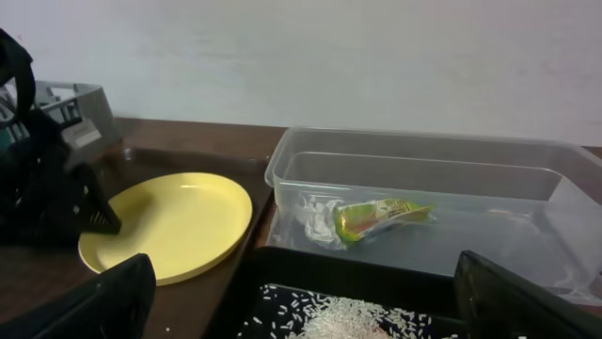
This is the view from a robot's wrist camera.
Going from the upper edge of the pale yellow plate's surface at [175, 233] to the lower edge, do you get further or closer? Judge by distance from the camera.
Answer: closer
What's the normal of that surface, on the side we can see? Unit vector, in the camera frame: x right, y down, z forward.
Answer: x=0.00, y=-0.86, z=-0.51
